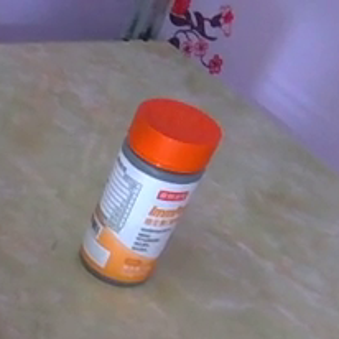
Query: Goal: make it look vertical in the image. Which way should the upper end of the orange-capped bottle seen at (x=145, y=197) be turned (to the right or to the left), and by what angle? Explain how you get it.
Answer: Ends: upper (x=185, y=103); lower (x=108, y=281)
Result: Turn it to the left by 24°.
